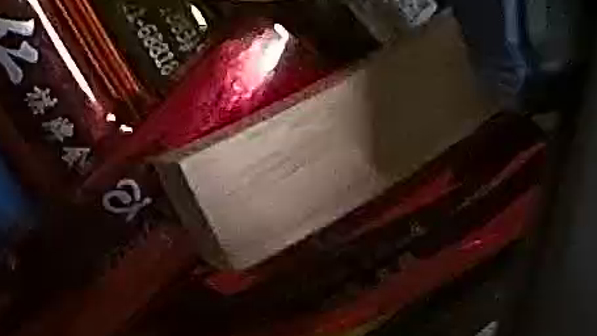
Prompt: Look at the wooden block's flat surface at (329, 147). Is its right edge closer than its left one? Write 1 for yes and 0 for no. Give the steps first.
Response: Normal (right, down, forward): (0.43, 0.12, -0.89)
Result: 0

